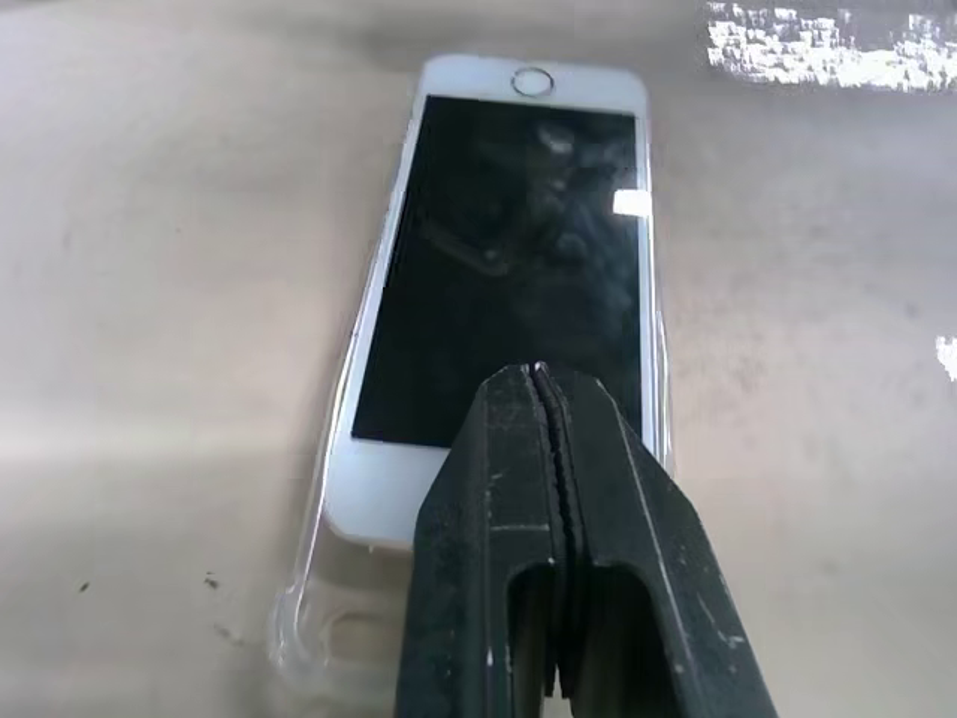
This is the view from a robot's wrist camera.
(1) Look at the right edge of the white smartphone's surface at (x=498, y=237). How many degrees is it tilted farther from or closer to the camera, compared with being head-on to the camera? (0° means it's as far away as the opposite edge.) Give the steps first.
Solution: Normal (right, down, forward): x=0.04, y=-0.48, z=-0.87
Result: 5 deg farther.
